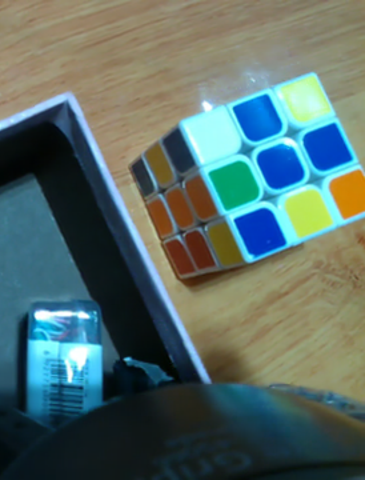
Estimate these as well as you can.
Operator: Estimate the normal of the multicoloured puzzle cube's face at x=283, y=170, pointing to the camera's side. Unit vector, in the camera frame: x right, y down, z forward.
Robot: x=0.39, y=-0.16, z=-0.91
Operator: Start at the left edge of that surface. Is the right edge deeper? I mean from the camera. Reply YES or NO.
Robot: YES
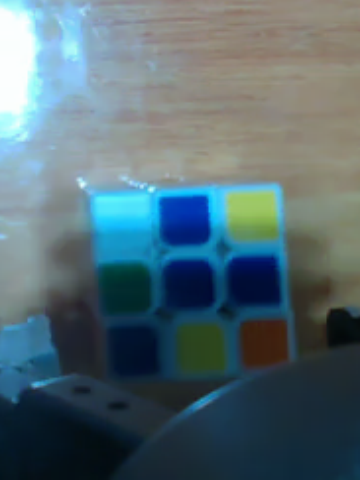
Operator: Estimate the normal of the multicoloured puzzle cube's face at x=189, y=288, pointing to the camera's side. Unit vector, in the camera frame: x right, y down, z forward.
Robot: x=0.17, y=0.12, z=-0.98
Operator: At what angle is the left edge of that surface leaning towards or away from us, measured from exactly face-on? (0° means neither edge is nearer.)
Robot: 10 degrees towards
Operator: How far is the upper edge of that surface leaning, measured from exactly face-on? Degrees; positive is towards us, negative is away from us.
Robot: 10
